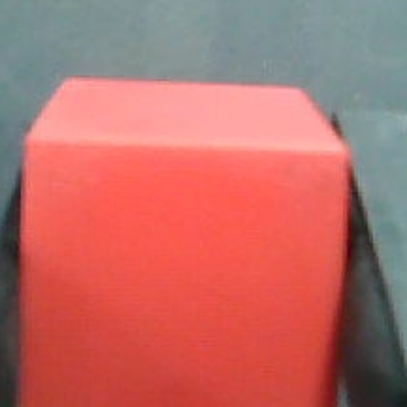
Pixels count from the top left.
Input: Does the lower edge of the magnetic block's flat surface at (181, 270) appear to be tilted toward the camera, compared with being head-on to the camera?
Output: no
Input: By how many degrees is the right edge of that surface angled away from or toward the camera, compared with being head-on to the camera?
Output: 1 deg away
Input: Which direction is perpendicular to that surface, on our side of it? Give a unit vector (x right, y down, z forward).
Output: (0.03, 0.39, -0.92)
